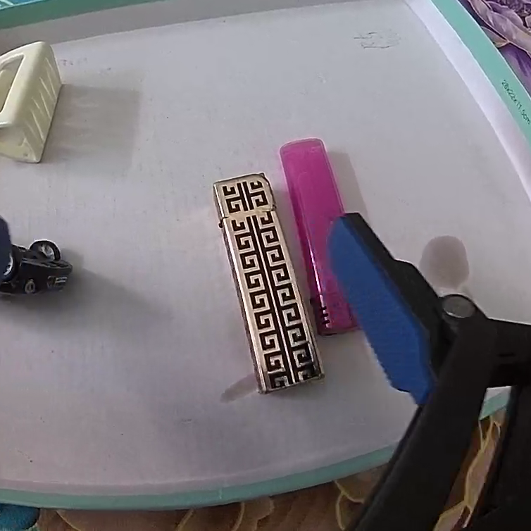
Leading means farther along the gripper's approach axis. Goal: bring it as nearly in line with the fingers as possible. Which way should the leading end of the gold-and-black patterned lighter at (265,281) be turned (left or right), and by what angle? Turn it right by 9°
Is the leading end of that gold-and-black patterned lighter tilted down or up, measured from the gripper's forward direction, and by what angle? Up by 35°
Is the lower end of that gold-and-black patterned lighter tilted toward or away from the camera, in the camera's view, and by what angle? Toward by 14°
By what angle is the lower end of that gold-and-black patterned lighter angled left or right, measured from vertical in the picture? Right by 13°
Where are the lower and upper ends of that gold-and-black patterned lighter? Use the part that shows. (288,387) and (240,175)
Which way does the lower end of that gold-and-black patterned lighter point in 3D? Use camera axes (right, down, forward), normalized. (0.23, 0.93, -0.27)
